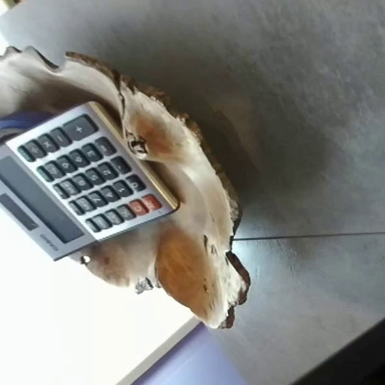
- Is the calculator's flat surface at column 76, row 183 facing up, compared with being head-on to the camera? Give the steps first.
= Normal (right, down, forward): (-0.43, 0.51, -0.75)
Result: nope
